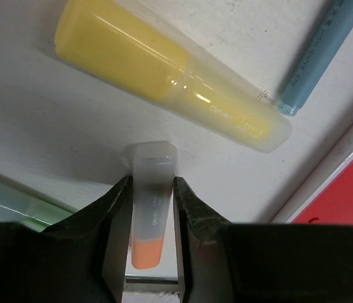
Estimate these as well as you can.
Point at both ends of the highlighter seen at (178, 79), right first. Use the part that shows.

(285, 140) and (61, 14)

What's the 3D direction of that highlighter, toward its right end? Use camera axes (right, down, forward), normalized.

[0.77, 0.28, 0.57]

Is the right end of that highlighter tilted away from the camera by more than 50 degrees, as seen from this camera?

no

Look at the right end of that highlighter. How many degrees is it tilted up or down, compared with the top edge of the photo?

29 degrees down

